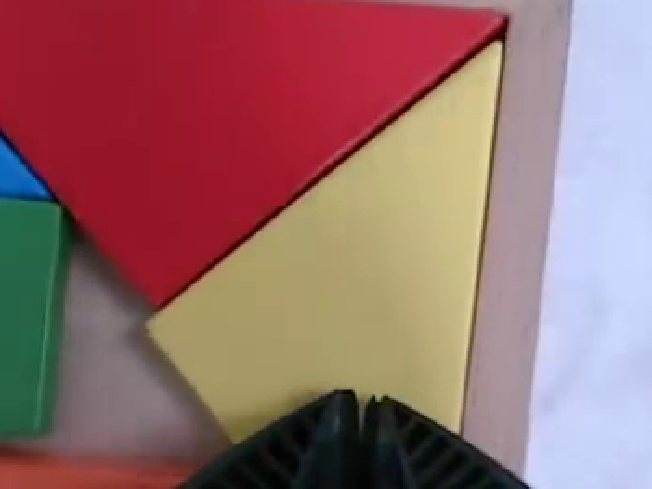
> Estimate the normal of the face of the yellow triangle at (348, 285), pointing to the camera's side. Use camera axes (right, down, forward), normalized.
(-0.04, -0.01, -1.00)
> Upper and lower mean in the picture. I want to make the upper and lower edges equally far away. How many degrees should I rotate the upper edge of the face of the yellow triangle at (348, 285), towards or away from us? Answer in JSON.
{"turn": "away", "degrees": 2}
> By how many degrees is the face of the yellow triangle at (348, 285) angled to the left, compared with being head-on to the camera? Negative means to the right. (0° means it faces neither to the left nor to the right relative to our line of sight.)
1
